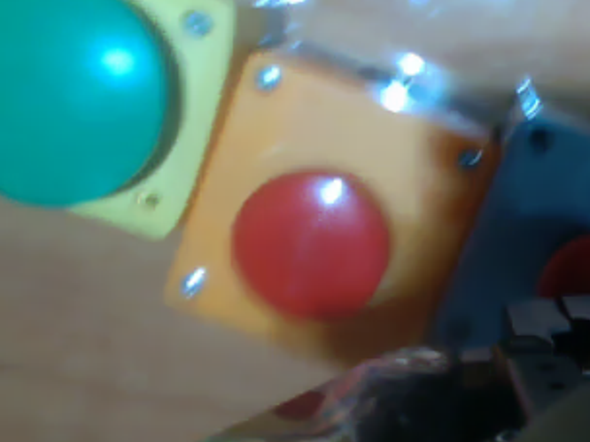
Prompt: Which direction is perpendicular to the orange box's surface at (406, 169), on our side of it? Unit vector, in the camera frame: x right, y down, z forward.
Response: [-0.21, 0.22, -0.95]

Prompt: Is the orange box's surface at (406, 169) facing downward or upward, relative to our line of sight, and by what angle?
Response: down by 9 deg

